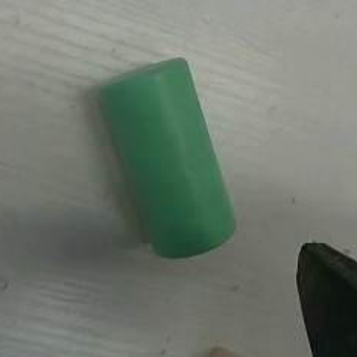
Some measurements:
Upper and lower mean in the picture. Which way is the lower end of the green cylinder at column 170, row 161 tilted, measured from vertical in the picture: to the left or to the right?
to the right
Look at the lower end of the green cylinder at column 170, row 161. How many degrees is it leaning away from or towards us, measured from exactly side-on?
11° away from us
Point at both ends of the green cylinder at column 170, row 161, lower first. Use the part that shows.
column 200, row 253 and column 141, row 68
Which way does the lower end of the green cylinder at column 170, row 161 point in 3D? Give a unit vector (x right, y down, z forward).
x=0.29, y=0.93, z=0.22
